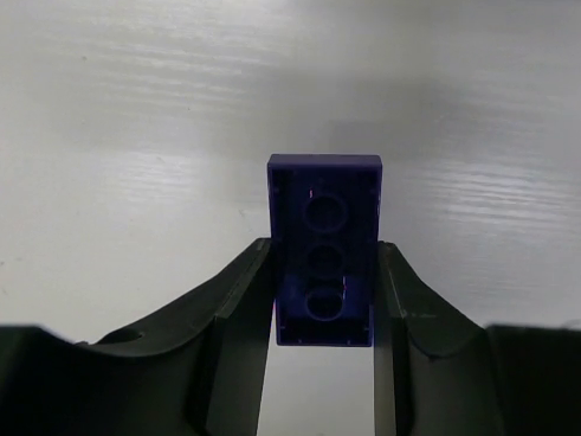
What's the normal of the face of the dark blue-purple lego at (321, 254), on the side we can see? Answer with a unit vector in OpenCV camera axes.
[-0.09, 0.40, -0.91]
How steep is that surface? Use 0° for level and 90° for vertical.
5°.
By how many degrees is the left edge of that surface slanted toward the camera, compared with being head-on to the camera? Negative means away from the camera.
-2
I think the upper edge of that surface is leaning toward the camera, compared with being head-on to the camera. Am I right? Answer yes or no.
Yes.
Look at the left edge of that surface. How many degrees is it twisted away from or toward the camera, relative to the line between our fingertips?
Toward by 1°.
